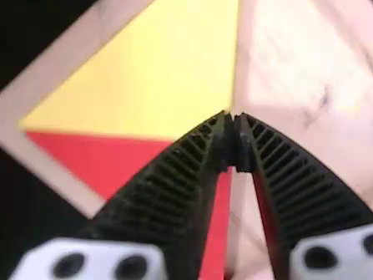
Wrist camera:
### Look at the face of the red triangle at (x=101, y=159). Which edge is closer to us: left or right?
right

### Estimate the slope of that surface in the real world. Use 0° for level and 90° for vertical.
3°

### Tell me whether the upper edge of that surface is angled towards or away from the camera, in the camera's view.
towards

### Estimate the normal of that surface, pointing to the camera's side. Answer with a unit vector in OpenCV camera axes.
[-0.18, 0.45, -0.87]

